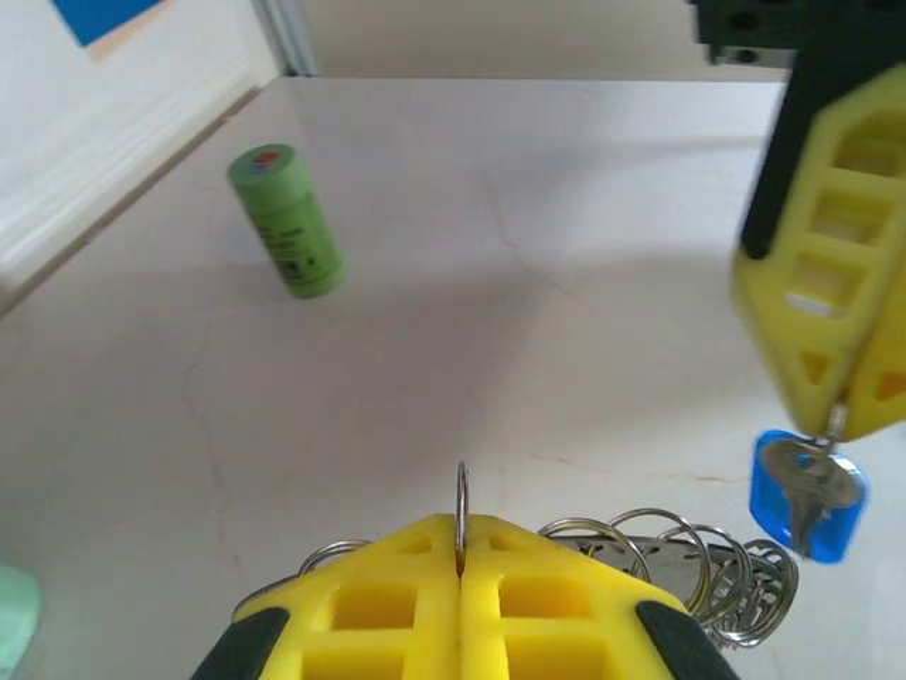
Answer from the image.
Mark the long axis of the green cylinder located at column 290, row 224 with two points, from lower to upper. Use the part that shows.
column 323, row 294 and column 254, row 149
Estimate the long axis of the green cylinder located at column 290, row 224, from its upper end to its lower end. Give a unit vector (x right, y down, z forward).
(0.19, 0.68, 0.71)
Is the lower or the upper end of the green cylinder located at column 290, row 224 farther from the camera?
lower
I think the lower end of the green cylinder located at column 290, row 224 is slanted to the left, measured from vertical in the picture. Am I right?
no
